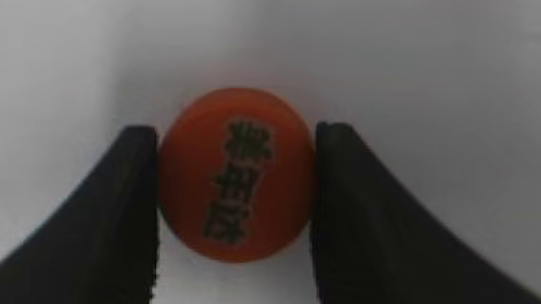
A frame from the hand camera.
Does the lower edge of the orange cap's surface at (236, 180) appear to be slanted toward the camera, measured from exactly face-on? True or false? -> False.
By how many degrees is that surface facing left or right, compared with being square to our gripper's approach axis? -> 3 degrees left.
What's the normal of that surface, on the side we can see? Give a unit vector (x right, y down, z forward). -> [0.02, 0.28, -0.96]
